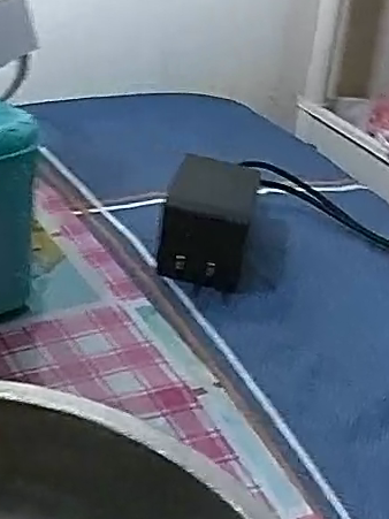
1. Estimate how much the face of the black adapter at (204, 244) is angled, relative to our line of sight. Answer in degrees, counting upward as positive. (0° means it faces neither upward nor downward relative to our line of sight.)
-24
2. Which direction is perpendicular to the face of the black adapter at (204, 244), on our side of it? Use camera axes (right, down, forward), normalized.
(-0.11, 0.43, -0.90)
